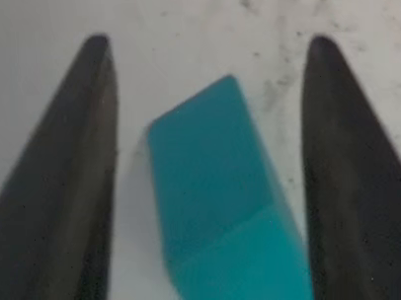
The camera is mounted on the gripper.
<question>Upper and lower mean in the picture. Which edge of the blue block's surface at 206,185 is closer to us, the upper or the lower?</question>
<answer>lower</answer>
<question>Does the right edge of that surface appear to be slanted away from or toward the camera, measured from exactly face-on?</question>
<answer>toward</answer>
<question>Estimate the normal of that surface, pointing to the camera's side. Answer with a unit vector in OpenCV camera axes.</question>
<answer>[-0.42, -0.59, -0.69]</answer>
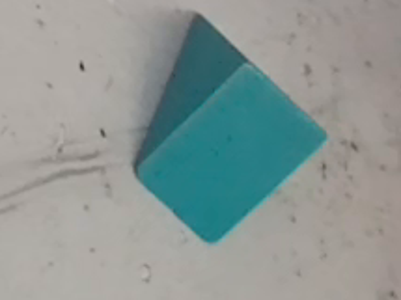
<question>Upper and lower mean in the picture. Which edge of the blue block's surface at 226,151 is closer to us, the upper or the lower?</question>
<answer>upper</answer>
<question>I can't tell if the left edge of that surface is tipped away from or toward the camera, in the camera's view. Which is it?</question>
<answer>toward</answer>
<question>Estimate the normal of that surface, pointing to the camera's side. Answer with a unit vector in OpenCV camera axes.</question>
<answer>[0.29, 0.34, -0.89]</answer>
